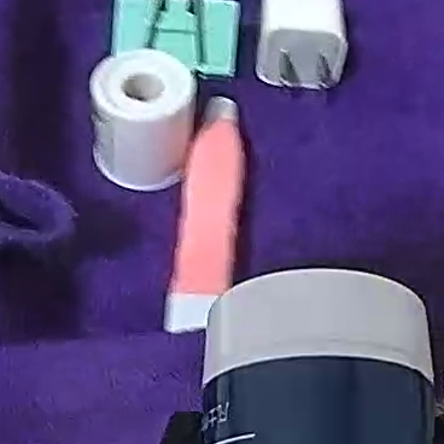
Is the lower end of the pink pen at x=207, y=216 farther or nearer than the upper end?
Nearer
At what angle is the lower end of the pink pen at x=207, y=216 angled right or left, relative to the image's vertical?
Left by 8°
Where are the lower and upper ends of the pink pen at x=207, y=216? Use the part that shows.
x=191, y=334 and x=226, y=99
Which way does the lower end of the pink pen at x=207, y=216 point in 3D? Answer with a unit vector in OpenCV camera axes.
x=-0.10, y=0.79, z=-0.61
